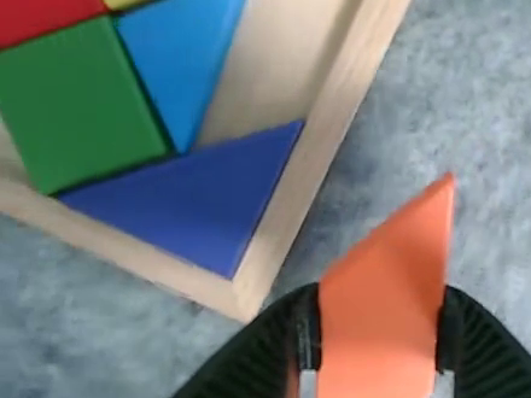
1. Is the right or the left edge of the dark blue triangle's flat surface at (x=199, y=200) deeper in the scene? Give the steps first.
Normal (right, down, forward): [-0.22, 0.25, -0.94]
Result: the left edge
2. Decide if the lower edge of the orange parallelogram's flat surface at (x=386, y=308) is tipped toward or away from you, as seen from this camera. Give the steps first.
Normal (right, down, forward): [-0.17, 0.39, -0.90]
Result: away from me
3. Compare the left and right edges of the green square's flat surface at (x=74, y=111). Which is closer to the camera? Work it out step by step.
Normal (right, down, forward): [-0.24, 0.24, -0.94]
Result: the right edge
